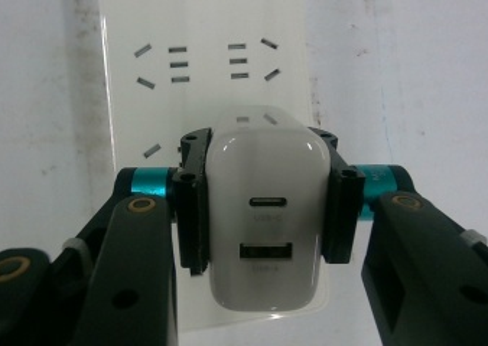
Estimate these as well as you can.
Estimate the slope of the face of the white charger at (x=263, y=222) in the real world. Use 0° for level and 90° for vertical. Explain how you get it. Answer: Normal (right, down, forward): [0.03, 0.31, -0.95]
Up: [0.16, -0.01, -0.99]
Result: 20 degrees
